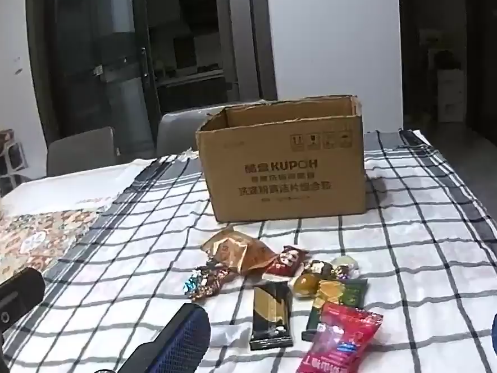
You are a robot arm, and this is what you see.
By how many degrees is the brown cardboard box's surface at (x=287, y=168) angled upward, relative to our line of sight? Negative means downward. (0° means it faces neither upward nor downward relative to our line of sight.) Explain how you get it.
Normal (right, down, forward): (-0.22, 0.46, -0.86)
Result: -24

